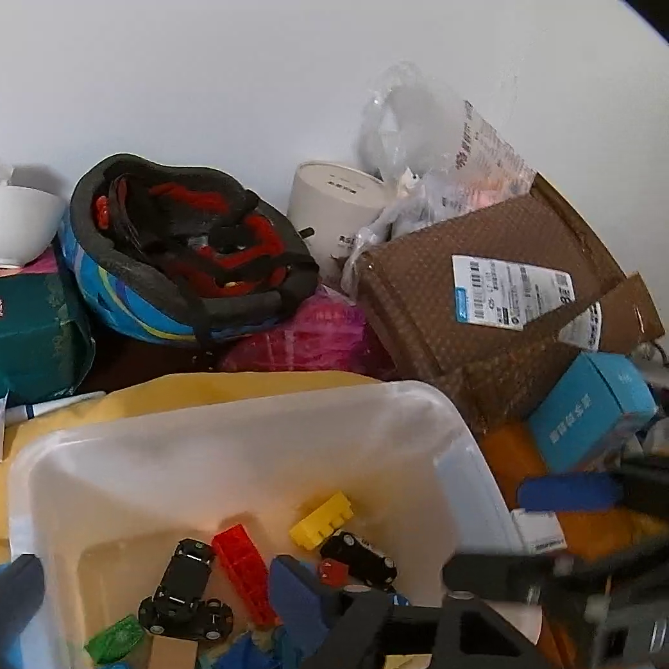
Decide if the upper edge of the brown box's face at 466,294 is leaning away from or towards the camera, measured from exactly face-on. away
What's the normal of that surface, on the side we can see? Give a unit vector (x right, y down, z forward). (-0.09, -0.51, -0.86)
